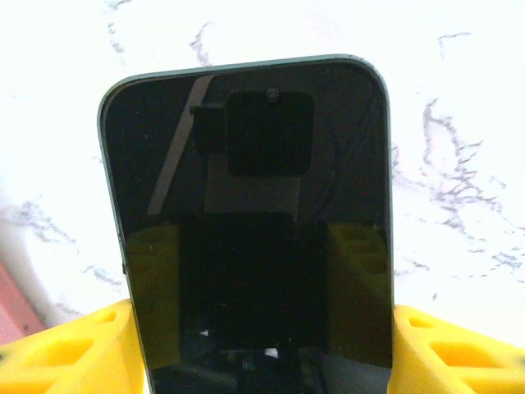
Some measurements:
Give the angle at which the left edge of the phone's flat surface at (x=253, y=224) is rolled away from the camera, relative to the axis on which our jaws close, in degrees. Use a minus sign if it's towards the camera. 1
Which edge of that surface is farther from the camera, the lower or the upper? Lower
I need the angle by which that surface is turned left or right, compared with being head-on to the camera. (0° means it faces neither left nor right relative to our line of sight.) 3 degrees left
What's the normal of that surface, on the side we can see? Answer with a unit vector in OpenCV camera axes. [-0.02, 0.21, -0.98]
